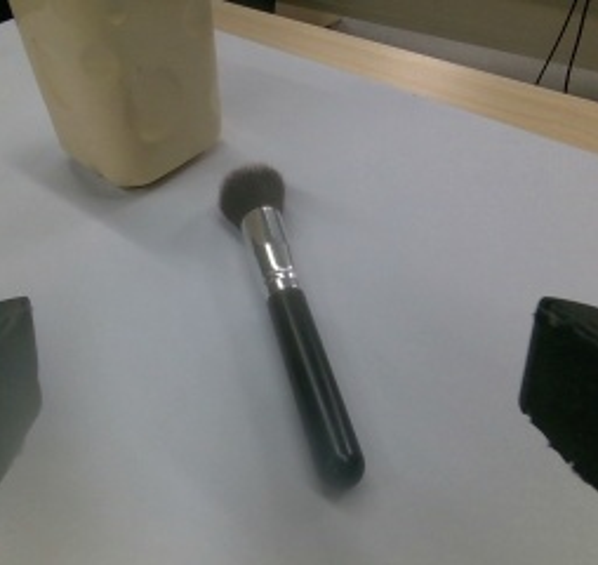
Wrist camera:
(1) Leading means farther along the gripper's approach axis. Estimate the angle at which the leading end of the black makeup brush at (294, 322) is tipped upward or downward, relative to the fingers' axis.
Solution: 31° up.
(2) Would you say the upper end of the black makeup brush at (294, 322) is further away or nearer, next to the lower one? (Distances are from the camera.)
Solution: Further away.
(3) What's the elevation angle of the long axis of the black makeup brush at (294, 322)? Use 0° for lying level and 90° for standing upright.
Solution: 2°.
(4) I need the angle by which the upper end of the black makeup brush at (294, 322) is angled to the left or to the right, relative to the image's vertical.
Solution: 19° left.
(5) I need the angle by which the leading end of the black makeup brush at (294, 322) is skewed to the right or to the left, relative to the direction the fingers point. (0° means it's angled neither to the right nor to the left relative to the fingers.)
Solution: 13° left.
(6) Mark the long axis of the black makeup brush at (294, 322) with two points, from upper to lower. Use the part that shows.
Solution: (242, 168) and (349, 486)
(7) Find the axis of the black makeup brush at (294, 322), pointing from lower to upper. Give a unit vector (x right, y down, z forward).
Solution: (-0.27, -0.74, 0.62)
